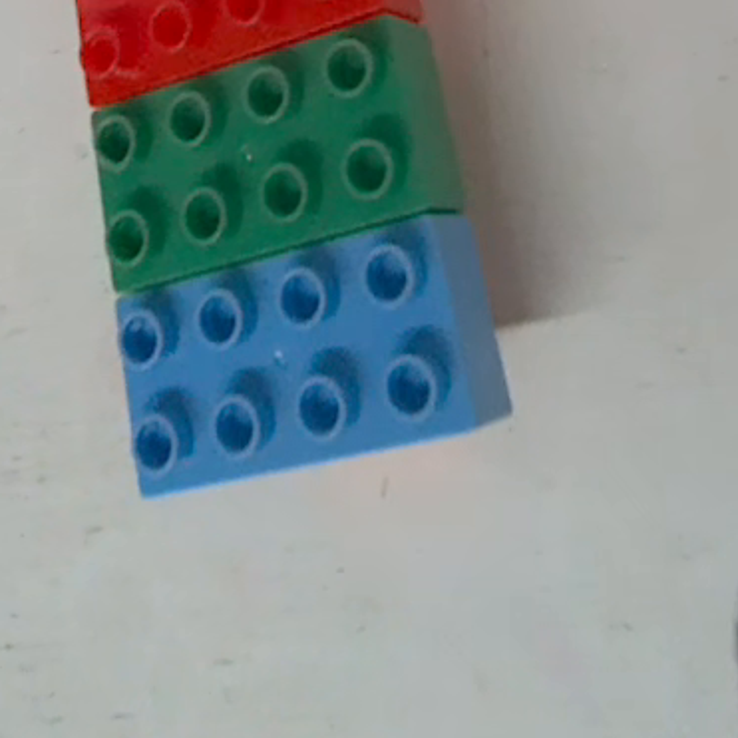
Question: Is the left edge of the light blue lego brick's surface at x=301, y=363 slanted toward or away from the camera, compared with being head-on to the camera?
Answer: Away

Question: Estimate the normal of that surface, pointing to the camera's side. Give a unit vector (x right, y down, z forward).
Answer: (-0.39, 0.08, -0.92)

